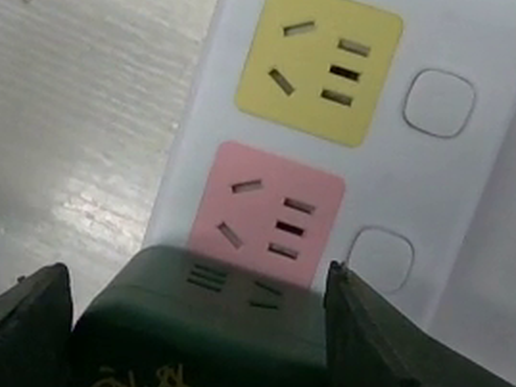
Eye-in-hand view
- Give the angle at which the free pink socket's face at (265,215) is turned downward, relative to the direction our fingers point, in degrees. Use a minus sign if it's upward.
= -41
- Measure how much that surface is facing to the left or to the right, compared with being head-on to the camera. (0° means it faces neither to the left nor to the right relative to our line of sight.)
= 4° left
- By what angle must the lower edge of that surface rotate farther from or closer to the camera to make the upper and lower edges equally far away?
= turn it 11° closer to the camera
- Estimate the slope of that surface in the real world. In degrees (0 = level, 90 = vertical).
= 1°
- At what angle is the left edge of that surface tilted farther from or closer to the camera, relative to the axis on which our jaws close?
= 6° farther
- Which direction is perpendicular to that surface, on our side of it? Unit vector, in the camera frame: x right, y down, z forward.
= (-0.07, 0.16, -0.98)
